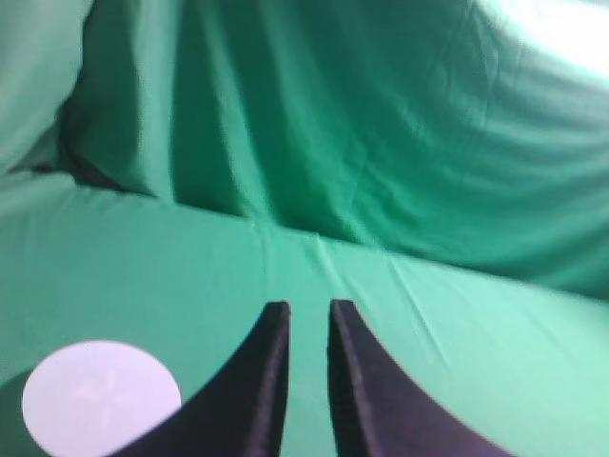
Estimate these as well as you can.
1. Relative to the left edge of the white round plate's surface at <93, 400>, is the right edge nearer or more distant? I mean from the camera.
More distant
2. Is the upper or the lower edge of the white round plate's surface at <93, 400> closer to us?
Lower
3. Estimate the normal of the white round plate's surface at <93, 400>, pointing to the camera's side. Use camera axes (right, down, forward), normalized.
[0.41, -0.79, -0.45]
